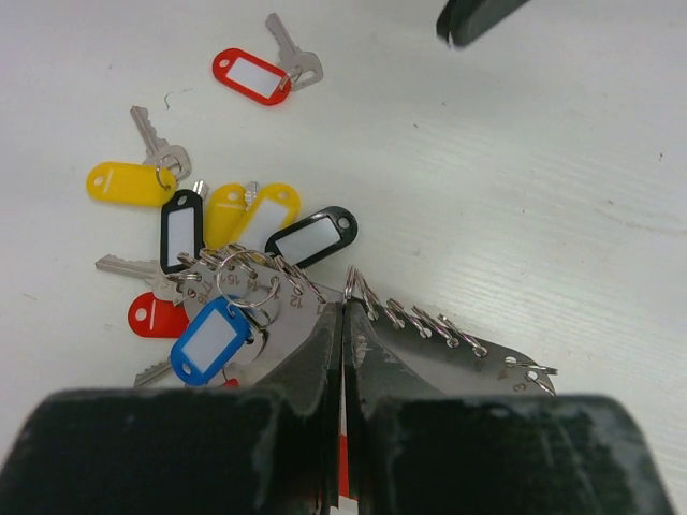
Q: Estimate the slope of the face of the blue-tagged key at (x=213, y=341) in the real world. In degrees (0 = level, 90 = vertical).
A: 22 deg
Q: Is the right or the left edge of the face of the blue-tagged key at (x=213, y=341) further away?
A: the left edge
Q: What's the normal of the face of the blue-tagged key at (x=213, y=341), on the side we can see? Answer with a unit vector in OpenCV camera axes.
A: x=-0.30, y=0.04, z=-0.95
